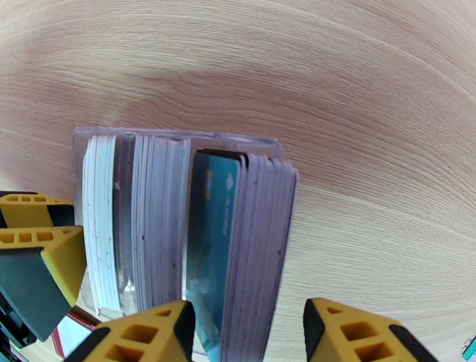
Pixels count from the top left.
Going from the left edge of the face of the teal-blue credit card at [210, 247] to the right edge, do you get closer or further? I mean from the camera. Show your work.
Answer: Normal (right, down, forward): x=-0.88, y=-0.06, z=-0.47
Result: closer
